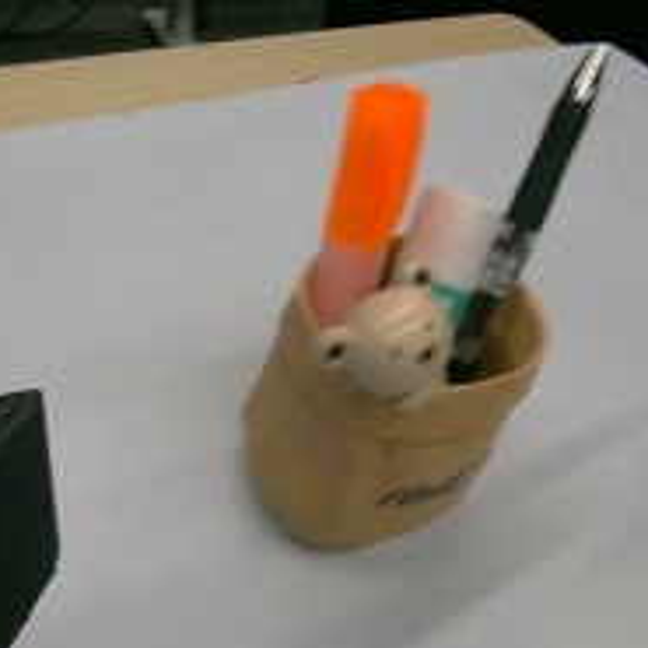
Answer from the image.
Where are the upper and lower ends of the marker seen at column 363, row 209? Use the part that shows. column 400, row 83 and column 329, row 325
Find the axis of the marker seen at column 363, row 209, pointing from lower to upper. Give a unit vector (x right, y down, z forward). [0.25, -0.84, -0.48]
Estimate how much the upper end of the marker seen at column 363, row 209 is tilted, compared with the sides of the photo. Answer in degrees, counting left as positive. -17
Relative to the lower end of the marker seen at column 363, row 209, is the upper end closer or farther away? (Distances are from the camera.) Closer
